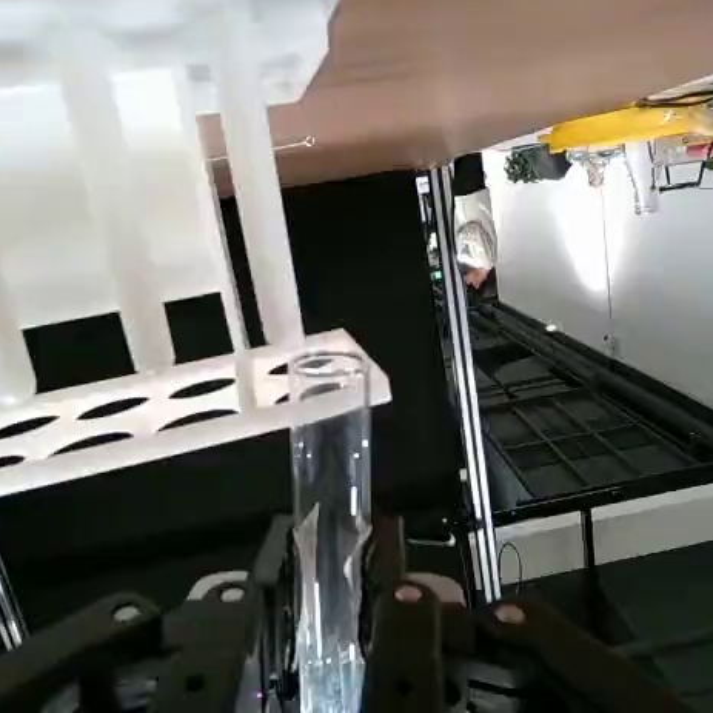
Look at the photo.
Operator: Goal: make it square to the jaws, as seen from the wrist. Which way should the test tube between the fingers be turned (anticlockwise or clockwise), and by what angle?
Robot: turn it anticlockwise by 4°
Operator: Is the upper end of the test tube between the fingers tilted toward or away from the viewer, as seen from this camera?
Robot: toward the viewer
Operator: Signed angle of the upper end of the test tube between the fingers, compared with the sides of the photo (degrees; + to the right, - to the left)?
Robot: 3
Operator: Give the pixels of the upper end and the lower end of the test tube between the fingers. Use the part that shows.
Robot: column 342, row 353 and column 322, row 712
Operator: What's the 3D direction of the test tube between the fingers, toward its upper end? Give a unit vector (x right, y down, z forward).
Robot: [0.06, -0.99, -0.12]
